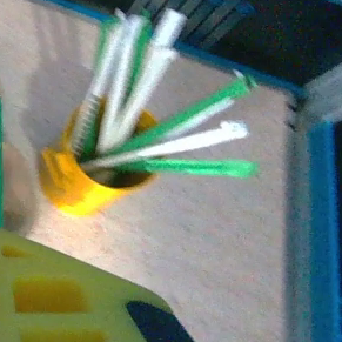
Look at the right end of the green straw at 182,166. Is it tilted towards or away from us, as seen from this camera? Towards
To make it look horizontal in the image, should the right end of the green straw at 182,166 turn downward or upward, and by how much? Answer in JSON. {"turn": "up", "degrees": 1}
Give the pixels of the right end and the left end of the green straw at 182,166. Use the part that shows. 258,168 and 114,165
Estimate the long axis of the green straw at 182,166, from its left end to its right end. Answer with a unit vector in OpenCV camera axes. (0.87, 0.00, -0.50)
